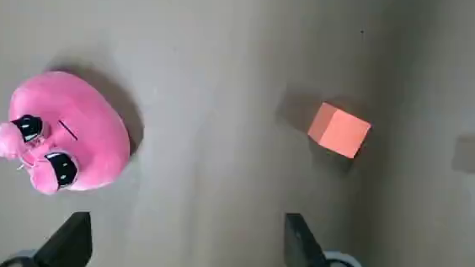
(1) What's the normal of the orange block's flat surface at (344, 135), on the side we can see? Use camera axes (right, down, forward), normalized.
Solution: [0.07, 0.26, -0.96]
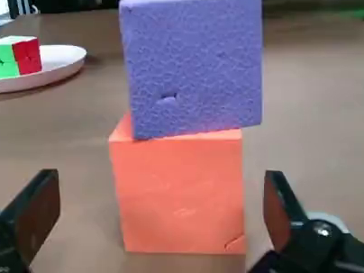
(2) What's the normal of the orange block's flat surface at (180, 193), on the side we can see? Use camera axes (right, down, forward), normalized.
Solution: [-0.06, 0.51, -0.86]
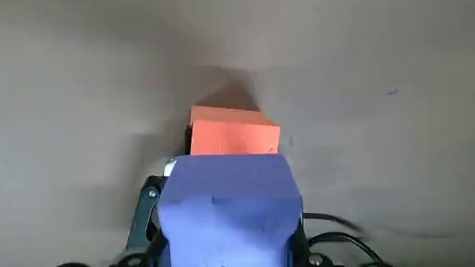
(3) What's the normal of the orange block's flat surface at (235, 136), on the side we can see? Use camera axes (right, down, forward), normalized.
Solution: [0.15, 0.15, -0.98]
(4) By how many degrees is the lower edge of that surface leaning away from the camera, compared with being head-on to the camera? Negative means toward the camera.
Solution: 9
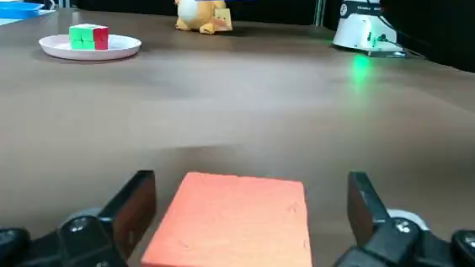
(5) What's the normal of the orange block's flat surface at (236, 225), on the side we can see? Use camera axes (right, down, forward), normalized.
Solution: [0.03, -0.90, -0.43]
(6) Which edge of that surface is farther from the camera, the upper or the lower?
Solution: Upper
